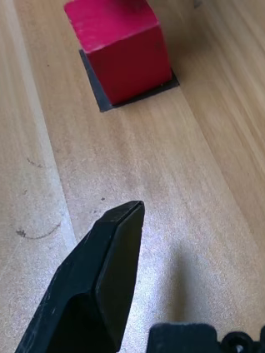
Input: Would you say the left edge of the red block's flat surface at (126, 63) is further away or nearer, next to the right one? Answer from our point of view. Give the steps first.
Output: Normal (right, down, forward): x=0.35, y=0.77, z=-0.53
Result: Nearer.
